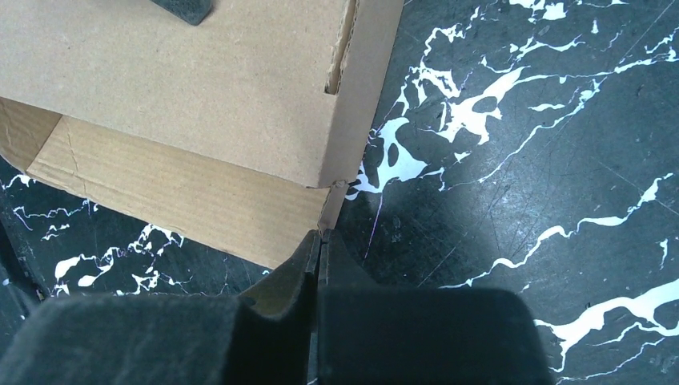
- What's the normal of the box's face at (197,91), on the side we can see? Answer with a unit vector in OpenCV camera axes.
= [-0.22, 0.11, -0.97]
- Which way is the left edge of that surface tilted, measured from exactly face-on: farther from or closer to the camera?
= farther
